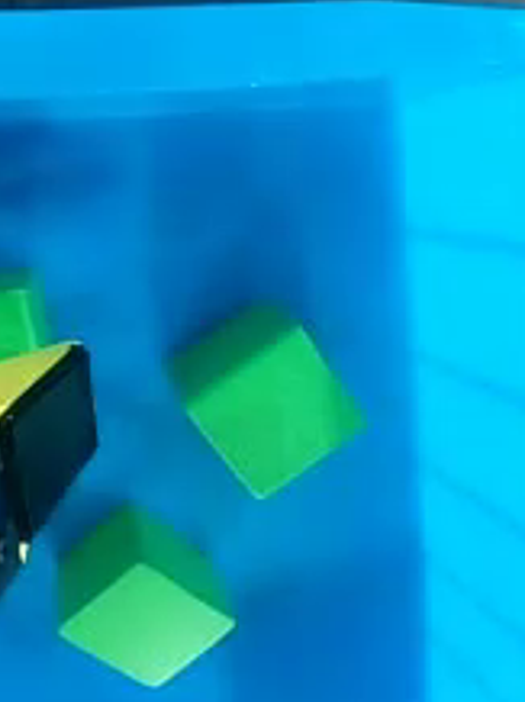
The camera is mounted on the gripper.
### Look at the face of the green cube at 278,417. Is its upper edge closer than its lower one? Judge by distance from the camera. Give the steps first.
Normal (right, down, forward): (0.27, 0.23, -0.93)
Result: Yes

